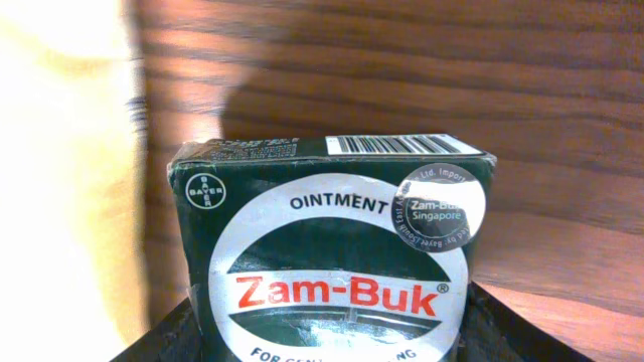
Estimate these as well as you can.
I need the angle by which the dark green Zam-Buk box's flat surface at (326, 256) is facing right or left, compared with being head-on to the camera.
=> 1° right
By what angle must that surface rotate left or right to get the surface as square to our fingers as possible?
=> 0°
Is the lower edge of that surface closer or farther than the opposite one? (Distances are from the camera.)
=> farther
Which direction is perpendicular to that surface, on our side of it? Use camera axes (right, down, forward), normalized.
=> [0.00, 0.30, -0.96]
